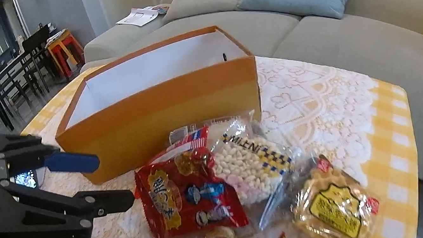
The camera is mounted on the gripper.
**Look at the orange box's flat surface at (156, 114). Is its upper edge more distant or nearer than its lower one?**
Nearer.

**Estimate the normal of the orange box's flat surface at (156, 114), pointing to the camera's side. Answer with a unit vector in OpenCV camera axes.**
[0.23, 0.53, -0.82]

